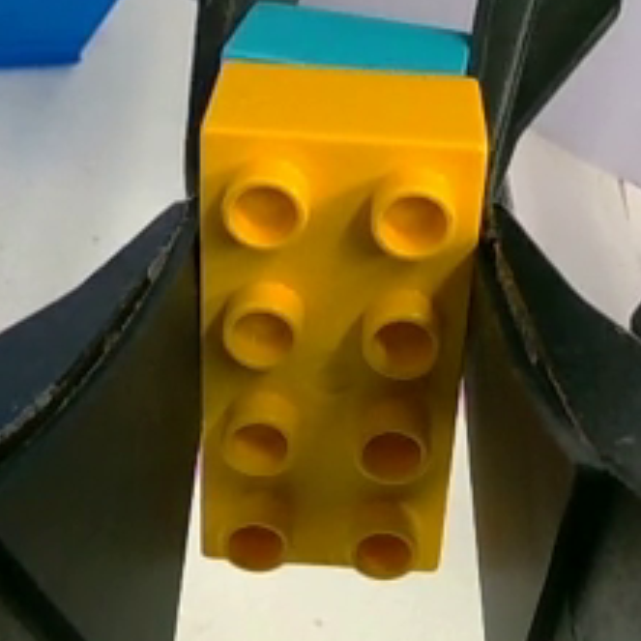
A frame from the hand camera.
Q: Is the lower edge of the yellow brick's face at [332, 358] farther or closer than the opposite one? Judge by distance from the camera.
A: farther
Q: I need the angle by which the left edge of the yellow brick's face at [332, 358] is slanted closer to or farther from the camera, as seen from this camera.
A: 2° farther from the camera
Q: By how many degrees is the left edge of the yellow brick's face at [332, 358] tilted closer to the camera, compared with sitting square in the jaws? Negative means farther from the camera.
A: 1
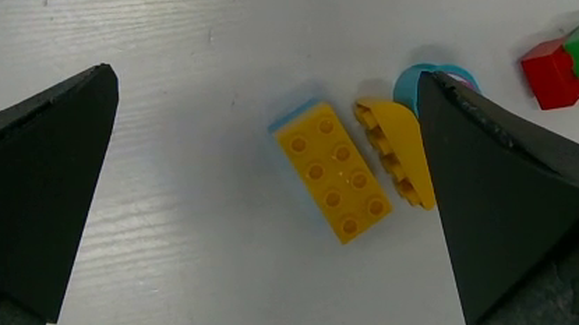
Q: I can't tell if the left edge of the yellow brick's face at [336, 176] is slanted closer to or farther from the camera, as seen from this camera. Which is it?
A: closer to the camera
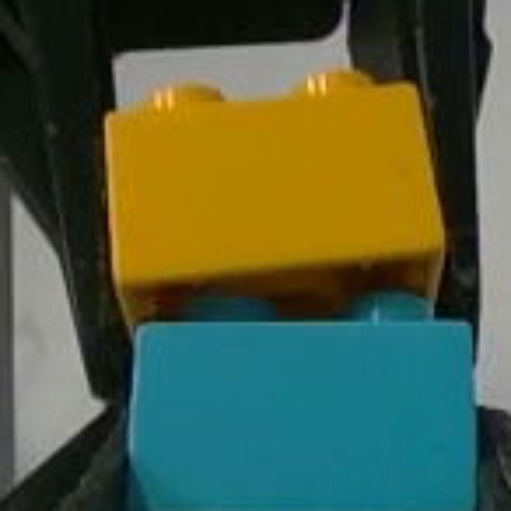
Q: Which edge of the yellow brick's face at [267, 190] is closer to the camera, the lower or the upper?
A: the lower edge
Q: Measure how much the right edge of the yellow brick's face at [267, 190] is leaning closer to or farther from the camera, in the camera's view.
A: 5° closer to the camera
